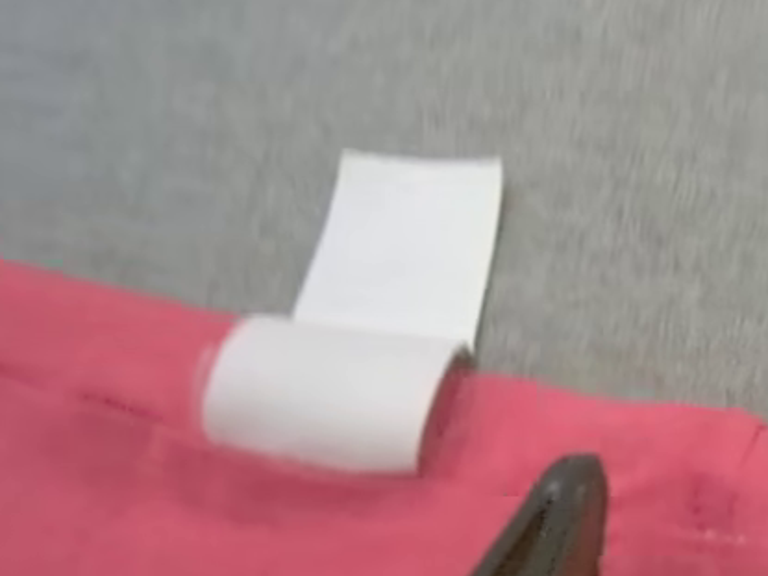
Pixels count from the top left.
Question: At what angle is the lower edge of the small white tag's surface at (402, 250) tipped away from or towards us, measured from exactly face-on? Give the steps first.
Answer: Normal (right, down, forward): [-0.22, -0.59, -0.78]
Result: 39 deg towards us

